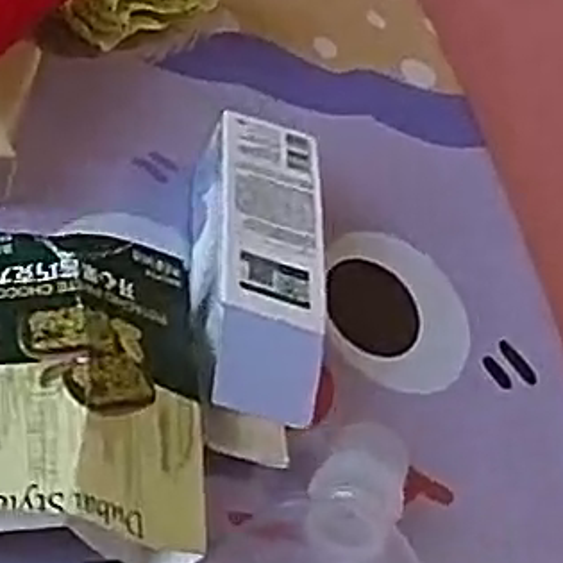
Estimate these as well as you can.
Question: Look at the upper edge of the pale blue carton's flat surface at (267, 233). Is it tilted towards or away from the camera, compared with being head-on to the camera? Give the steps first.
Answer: Normal (right, down, forward): [0.38, -0.60, -0.70]
Result: Away from the camera.

